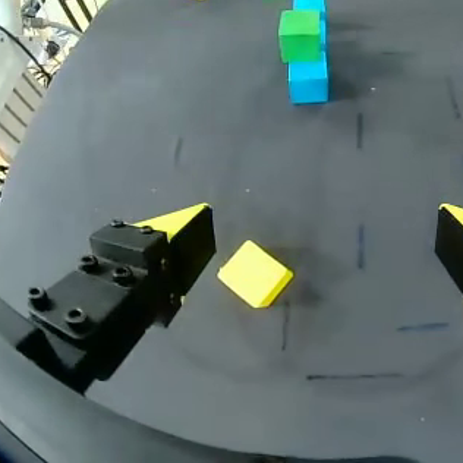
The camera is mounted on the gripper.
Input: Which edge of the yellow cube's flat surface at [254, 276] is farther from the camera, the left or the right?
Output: the left edge
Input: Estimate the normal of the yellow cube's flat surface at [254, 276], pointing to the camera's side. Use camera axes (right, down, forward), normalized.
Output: [-0.30, -0.22, -0.93]
